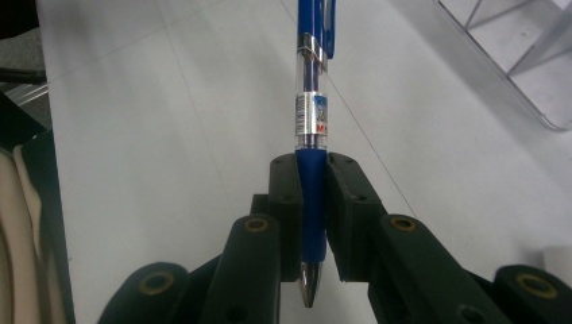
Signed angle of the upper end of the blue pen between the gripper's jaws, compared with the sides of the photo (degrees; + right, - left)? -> 0
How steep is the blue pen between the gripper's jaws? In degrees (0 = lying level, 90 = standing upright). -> 19 degrees
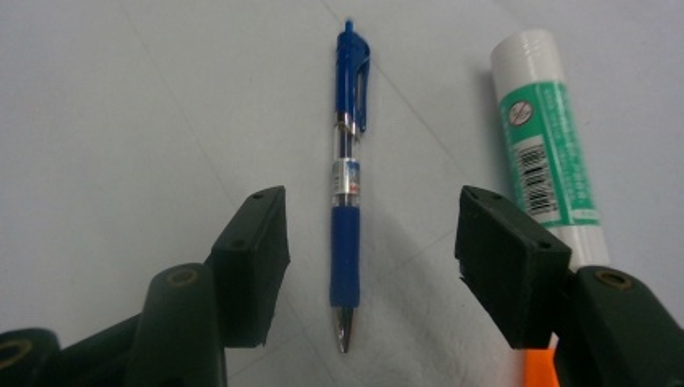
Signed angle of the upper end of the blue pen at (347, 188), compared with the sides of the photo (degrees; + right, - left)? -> 2
